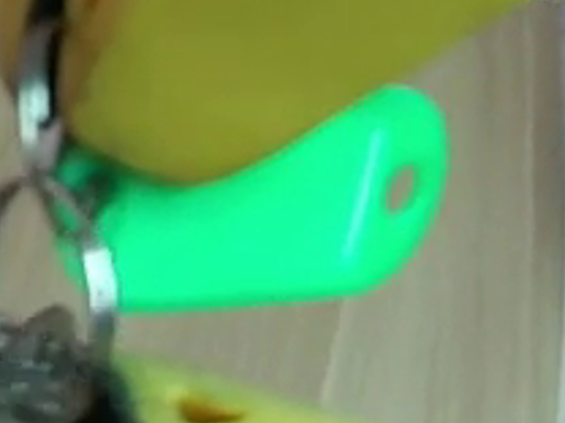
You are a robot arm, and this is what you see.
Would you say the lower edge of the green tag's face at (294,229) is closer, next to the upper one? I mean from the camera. no
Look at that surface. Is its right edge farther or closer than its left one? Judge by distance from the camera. farther
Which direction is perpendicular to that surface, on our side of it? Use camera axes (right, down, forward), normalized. x=0.62, y=0.36, z=-0.70
